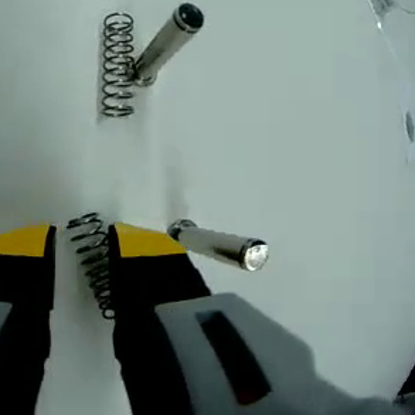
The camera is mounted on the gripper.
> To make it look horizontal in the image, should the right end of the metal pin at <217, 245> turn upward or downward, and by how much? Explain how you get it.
Ends: right <266, 260>; left <169, 227>
Result: turn it 19° up
